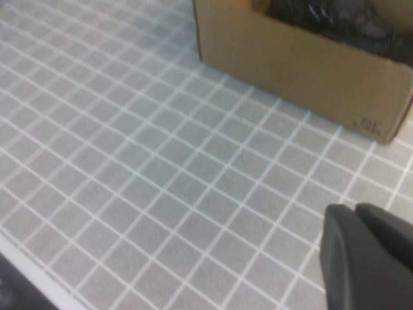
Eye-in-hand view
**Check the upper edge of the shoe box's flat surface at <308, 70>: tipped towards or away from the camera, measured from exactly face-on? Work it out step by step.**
Normal (right, down, forward): [-0.60, 0.67, -0.43]
Result: Towards.

